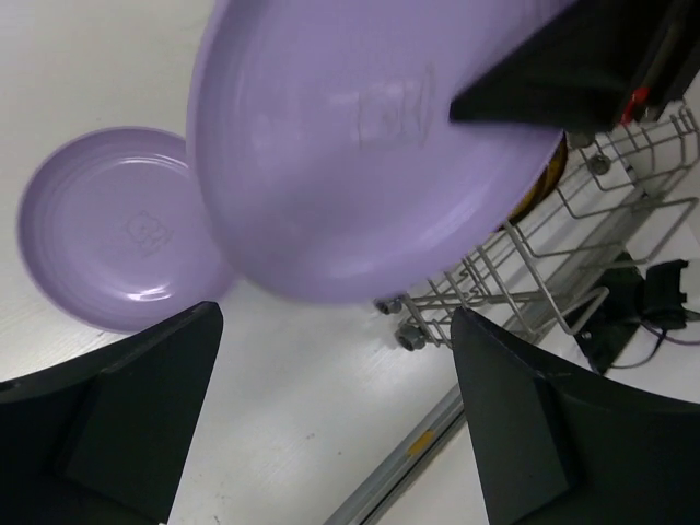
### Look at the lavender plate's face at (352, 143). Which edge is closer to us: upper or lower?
Upper.

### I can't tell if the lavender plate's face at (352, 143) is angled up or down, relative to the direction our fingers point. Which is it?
Up.

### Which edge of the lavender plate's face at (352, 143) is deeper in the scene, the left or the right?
Right.

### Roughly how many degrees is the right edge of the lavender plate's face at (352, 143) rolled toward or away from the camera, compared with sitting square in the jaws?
30° away.

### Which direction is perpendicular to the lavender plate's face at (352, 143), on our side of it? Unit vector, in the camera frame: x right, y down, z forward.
(0.50, 0.53, -0.69)

